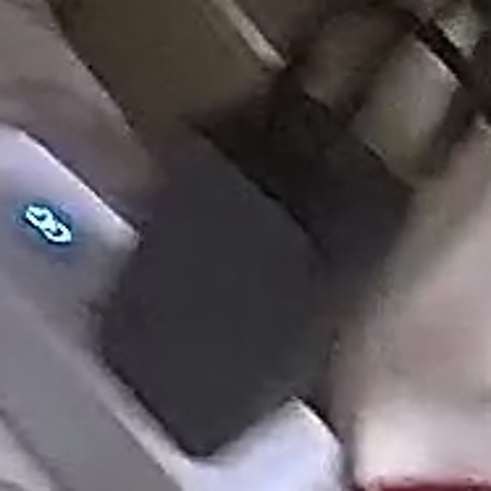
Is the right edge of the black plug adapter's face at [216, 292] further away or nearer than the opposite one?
nearer

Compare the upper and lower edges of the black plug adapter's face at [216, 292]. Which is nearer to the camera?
upper

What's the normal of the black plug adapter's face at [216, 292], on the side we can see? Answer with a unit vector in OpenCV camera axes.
x=-0.57, y=0.34, z=-0.75

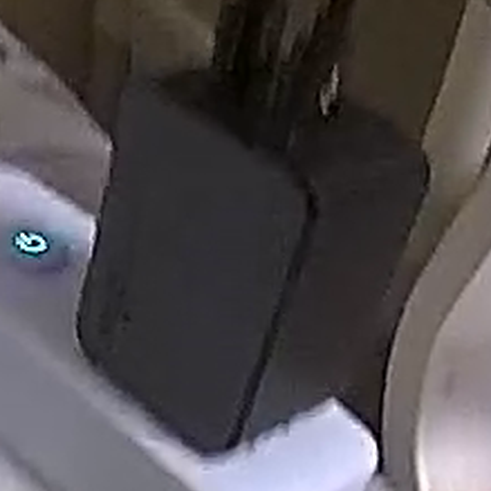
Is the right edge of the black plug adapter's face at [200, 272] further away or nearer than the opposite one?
nearer

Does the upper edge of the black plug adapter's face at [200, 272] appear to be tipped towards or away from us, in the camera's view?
towards

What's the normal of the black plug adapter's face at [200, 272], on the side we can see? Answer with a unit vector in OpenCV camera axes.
x=-0.59, y=0.30, z=-0.75

